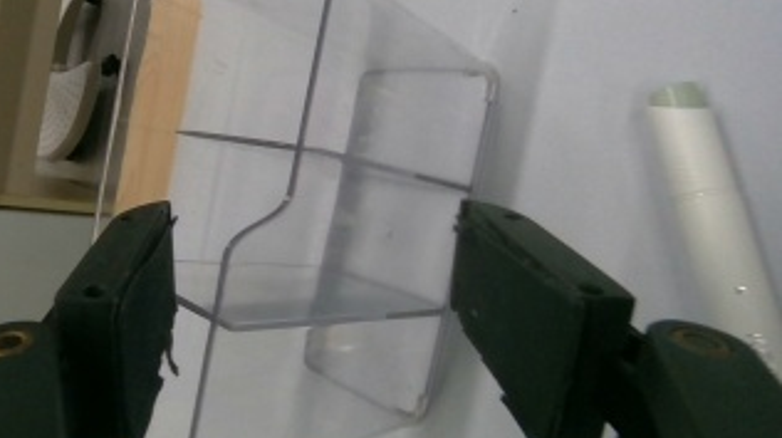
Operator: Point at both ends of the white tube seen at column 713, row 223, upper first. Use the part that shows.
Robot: column 672, row 86 and column 760, row 374
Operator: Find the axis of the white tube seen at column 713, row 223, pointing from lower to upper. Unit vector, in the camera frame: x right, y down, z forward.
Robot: x=-0.23, y=-0.97, z=0.01
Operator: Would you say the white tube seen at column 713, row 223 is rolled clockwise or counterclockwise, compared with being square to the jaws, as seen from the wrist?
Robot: counterclockwise
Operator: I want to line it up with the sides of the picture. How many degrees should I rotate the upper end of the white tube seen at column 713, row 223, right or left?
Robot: turn it right by 17°
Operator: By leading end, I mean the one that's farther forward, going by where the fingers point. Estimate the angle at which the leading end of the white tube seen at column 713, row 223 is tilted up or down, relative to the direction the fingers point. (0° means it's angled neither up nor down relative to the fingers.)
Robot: up by 67°
